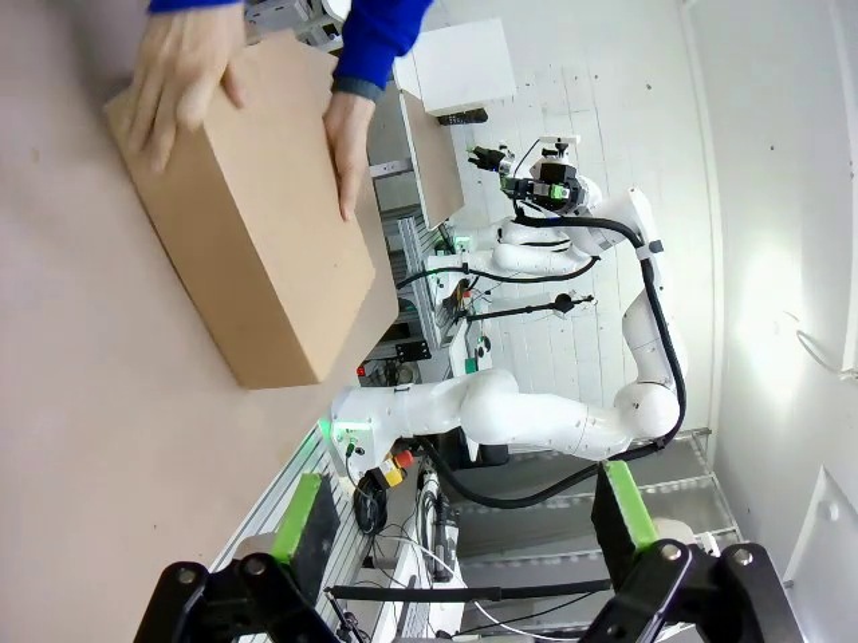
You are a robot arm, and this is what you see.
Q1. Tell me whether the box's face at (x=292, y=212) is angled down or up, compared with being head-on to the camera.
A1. up

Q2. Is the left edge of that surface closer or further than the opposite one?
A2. closer

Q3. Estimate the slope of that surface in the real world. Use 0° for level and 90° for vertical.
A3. 1°

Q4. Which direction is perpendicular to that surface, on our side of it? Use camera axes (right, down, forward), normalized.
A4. x=0.96, y=-0.13, z=-0.25

